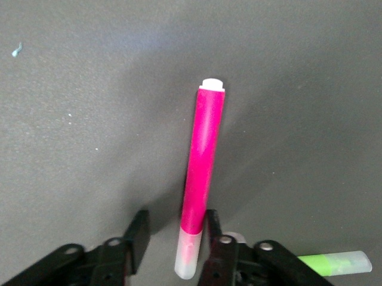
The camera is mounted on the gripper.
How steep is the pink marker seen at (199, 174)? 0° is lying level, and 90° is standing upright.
1 degree.
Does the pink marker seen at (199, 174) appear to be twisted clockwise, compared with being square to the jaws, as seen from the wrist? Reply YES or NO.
YES
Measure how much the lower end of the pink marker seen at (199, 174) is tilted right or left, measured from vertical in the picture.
Left by 8 degrees.
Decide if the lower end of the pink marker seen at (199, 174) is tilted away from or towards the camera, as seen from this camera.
Away.
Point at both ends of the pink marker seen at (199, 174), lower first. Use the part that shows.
(184, 279) and (213, 78)
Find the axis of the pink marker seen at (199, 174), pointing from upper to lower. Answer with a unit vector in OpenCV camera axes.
(-0.13, 0.96, 0.23)
